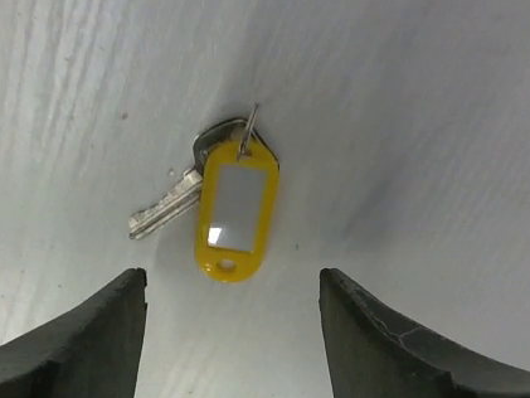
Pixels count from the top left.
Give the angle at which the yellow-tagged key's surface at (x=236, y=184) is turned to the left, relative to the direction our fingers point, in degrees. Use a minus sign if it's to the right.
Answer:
0
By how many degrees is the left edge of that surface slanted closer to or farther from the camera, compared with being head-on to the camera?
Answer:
0 degrees
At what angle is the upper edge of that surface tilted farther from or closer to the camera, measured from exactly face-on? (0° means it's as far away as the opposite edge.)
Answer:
19 degrees closer to the camera
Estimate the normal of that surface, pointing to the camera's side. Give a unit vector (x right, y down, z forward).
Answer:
x=0.05, y=0.36, z=-0.93
